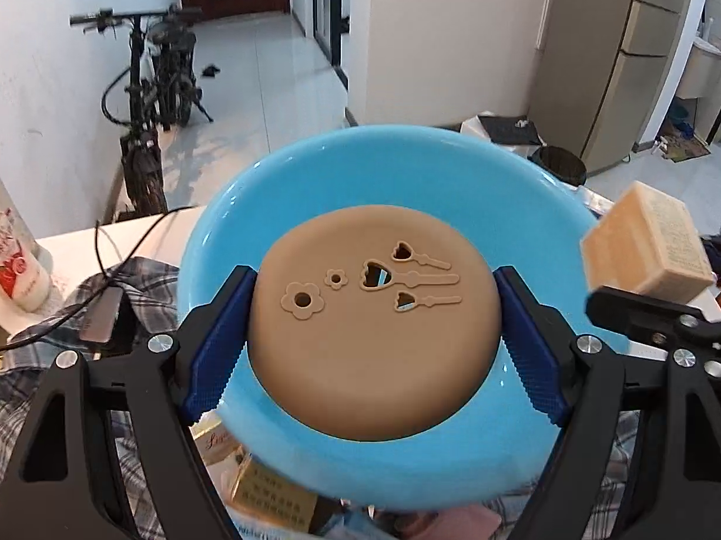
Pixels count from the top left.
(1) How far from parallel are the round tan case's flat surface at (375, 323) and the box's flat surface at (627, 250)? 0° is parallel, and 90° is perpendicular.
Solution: 74°
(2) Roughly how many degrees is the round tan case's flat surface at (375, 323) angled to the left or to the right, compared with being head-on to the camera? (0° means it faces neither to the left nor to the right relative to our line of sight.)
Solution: 2° left
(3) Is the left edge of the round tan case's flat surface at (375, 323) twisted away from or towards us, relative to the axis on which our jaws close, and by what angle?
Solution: 2° away
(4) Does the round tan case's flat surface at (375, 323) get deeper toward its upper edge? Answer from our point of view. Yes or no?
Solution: yes
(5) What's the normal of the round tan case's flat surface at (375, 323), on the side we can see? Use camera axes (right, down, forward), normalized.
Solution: [-0.06, -0.52, -0.85]
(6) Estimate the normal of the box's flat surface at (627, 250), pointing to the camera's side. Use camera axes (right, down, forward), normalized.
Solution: [-0.96, -0.28, -0.07]
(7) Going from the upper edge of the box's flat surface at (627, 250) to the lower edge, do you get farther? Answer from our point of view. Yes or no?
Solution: no
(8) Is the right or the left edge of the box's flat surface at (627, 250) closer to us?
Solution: right
